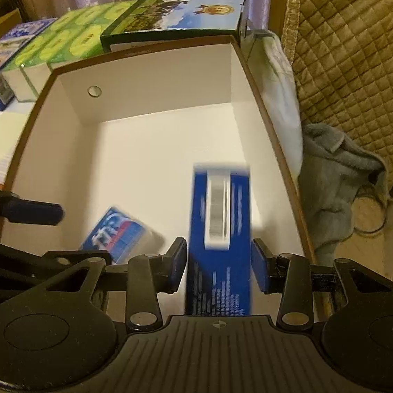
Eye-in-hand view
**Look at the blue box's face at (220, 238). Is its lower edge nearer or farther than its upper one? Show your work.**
Normal (right, down, forward): [-0.09, -0.36, -0.93]
Result: nearer

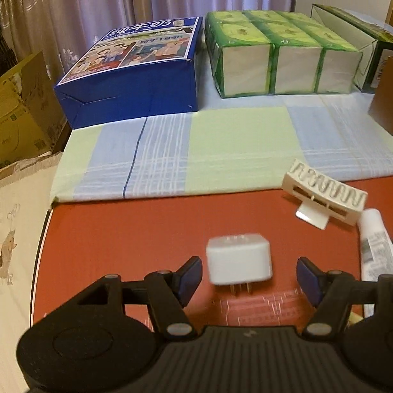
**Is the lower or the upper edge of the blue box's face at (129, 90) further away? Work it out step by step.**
Normal (right, down, forward): [-0.01, 0.81, -0.59]
Result: lower

